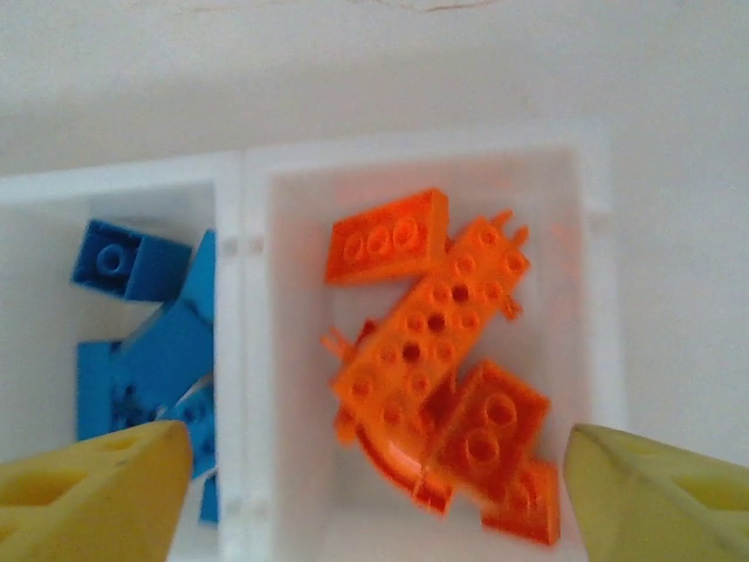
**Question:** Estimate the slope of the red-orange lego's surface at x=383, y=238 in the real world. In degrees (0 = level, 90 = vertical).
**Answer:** 27 degrees

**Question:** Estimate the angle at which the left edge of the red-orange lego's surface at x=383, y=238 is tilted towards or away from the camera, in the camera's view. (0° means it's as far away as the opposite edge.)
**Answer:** away by 37 degrees

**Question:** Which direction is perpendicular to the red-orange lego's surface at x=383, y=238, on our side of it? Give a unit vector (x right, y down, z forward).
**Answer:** (-0.62, -0.04, -0.79)

